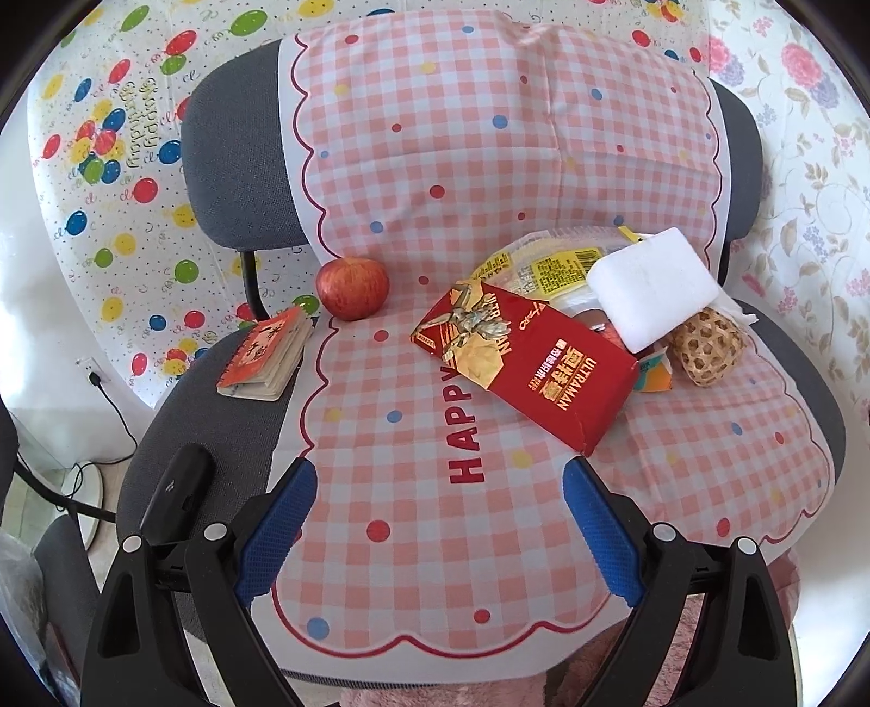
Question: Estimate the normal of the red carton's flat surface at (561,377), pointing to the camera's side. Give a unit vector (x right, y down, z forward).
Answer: [-0.35, -0.34, -0.87]

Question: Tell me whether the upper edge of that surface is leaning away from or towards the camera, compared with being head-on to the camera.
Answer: Away from the camera.

